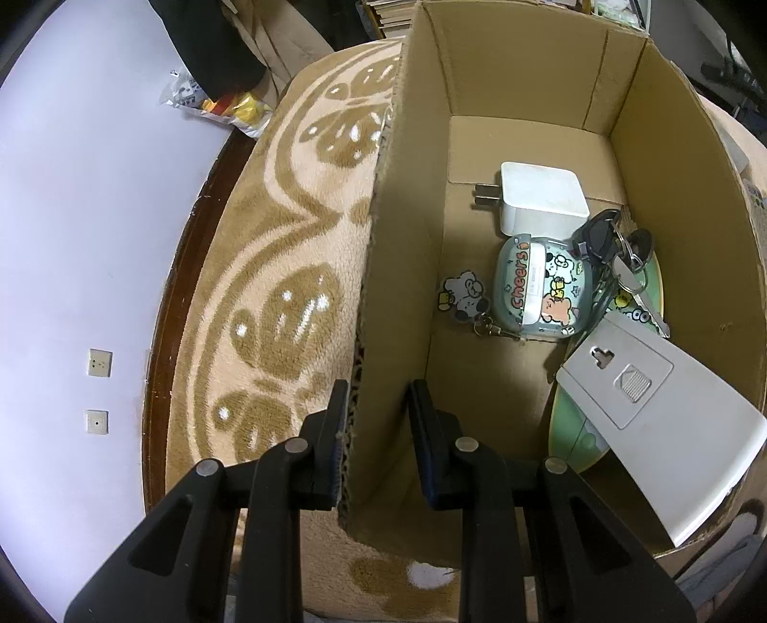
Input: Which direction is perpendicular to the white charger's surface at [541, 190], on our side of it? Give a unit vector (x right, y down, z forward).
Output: x=-0.21, y=-0.45, z=-0.87
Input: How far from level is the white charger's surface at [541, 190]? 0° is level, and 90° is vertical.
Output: 16 degrees
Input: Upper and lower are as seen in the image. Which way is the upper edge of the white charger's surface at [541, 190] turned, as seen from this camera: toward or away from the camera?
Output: Away
